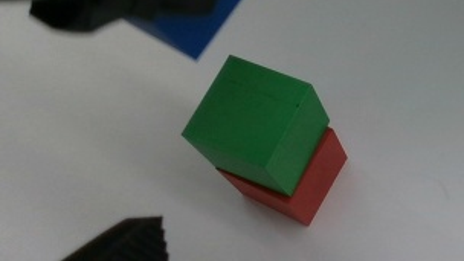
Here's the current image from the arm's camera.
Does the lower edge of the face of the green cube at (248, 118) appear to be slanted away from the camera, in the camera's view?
no
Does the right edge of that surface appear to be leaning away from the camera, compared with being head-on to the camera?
no
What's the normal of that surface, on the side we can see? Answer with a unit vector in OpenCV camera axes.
[-0.30, -0.35, -0.89]
